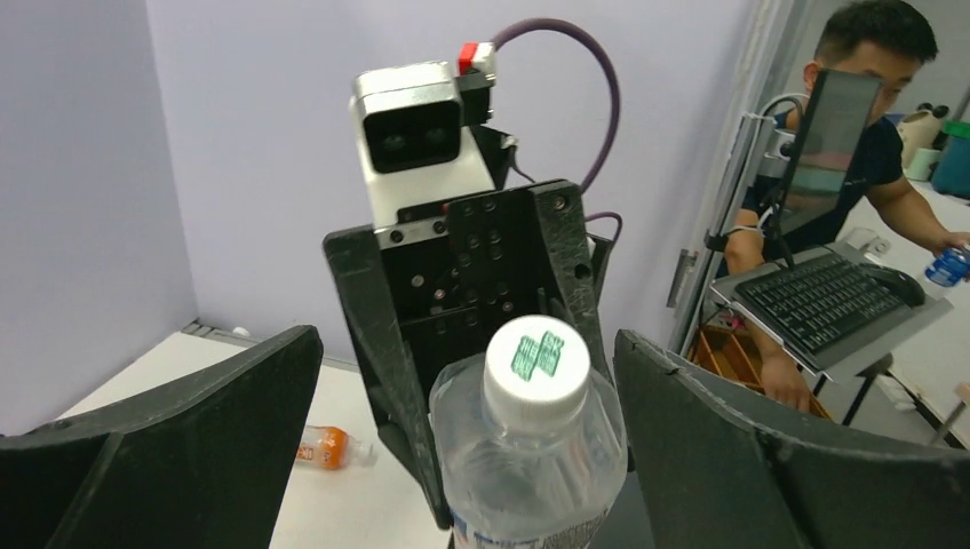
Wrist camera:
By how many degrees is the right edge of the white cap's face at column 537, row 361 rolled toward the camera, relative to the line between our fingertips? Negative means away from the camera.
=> 2
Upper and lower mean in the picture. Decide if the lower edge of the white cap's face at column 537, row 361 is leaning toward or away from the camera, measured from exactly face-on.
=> Toward
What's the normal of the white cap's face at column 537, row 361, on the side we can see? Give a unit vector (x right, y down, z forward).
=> [-0.04, -0.62, -0.78]
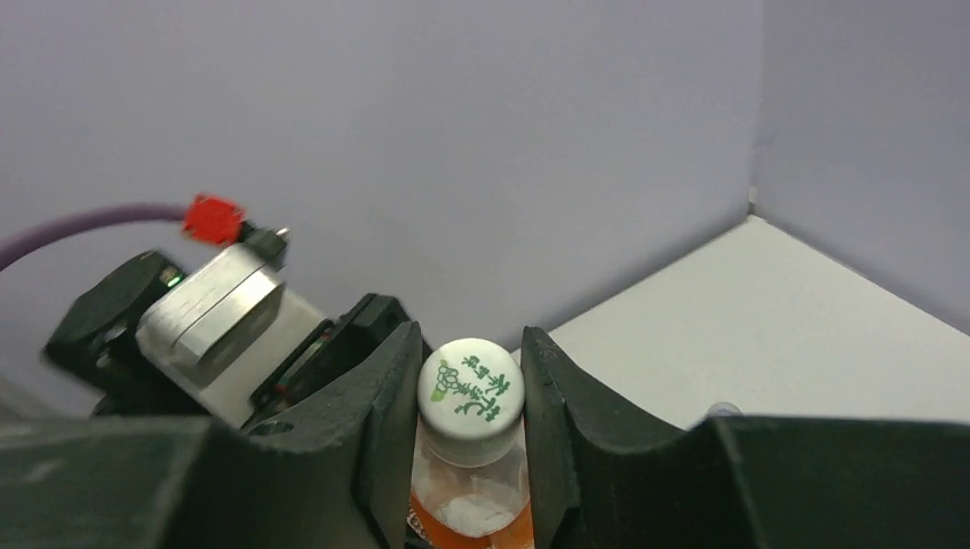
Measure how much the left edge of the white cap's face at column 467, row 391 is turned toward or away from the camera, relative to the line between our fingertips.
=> 3 deg away
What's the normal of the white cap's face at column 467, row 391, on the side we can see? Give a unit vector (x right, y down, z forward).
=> [-0.04, -0.47, -0.88]
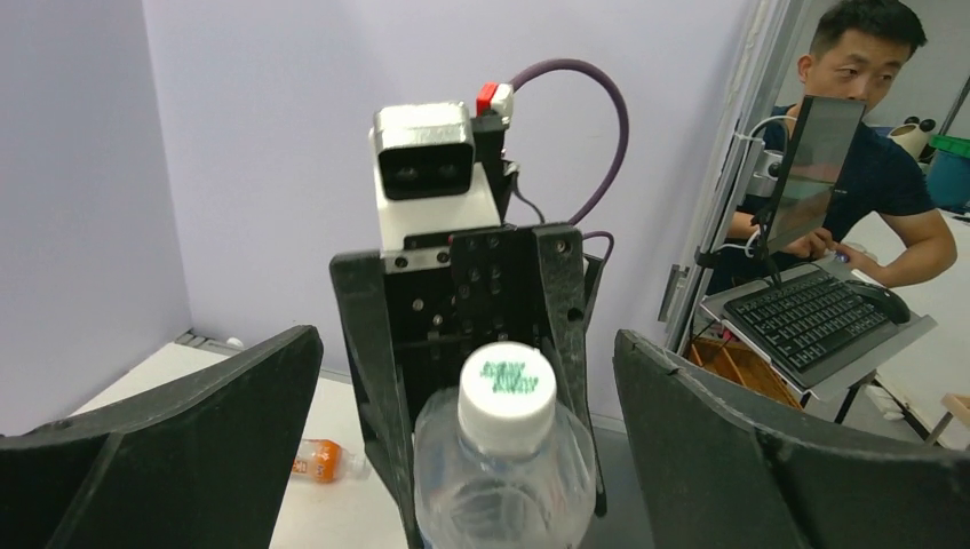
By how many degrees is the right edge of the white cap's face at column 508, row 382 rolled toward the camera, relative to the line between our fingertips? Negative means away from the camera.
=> 1
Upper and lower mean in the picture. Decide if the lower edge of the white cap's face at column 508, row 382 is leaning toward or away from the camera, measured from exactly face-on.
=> Toward
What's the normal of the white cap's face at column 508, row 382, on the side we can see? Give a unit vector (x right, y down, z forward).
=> [-0.02, -0.81, -0.59]
